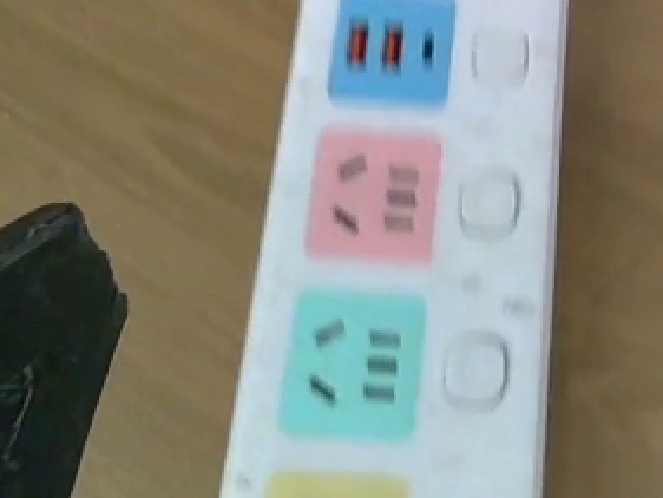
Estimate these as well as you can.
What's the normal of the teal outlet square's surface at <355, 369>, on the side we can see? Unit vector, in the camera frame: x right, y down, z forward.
x=-0.16, y=-0.11, z=-0.98

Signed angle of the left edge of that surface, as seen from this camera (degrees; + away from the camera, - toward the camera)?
8

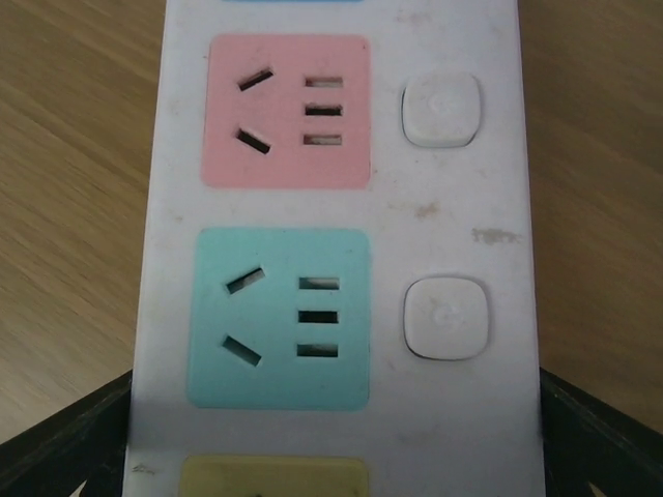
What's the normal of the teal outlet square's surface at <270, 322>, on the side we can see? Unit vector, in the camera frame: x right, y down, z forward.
x=-0.01, y=-0.15, z=-0.99

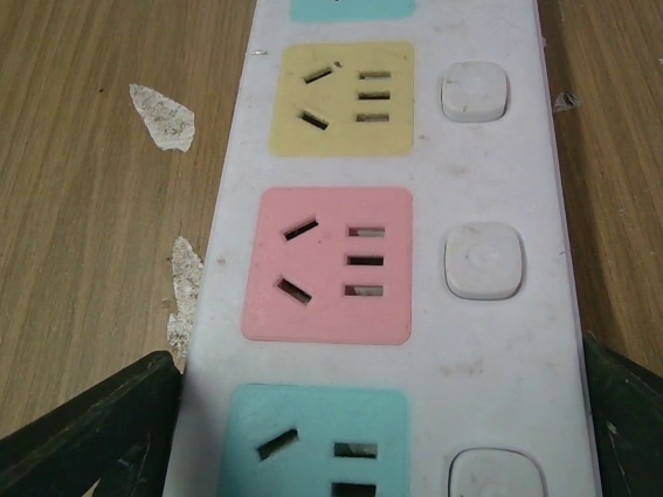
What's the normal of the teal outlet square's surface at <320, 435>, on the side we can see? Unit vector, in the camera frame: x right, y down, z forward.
x=-0.17, y=-0.34, z=-0.92

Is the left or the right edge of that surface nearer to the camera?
Right

